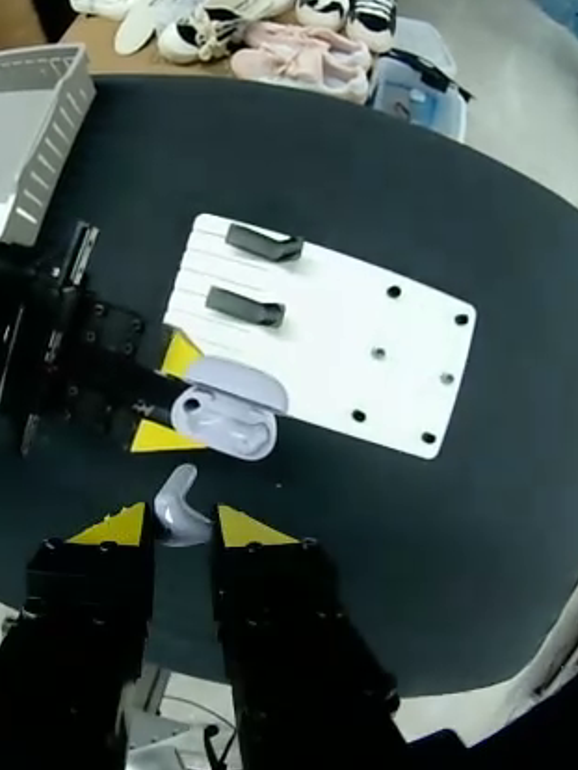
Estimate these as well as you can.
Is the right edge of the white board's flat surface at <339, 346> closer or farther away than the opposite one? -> farther away
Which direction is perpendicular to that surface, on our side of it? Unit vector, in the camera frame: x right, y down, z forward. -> x=0.09, y=0.08, z=-0.99
